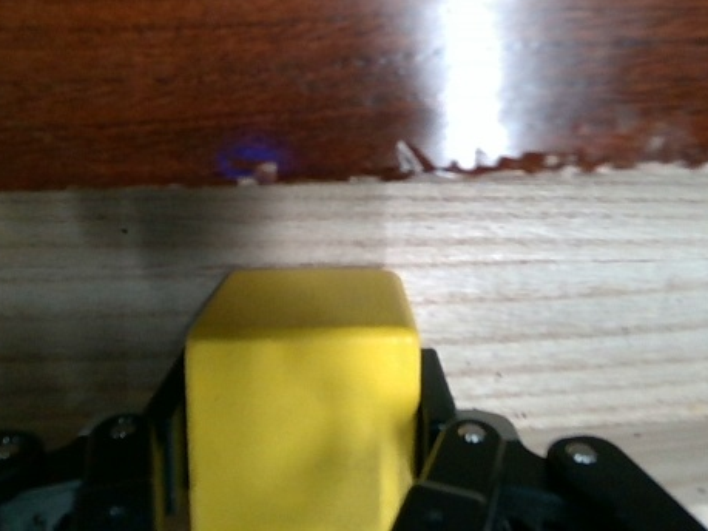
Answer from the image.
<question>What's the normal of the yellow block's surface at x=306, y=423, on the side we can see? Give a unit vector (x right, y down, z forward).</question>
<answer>[0.07, 0.21, -0.97]</answer>
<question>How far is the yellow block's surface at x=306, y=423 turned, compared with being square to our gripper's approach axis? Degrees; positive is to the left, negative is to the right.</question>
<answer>-4</answer>
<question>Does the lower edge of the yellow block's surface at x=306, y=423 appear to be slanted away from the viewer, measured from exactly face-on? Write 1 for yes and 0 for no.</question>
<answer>1</answer>
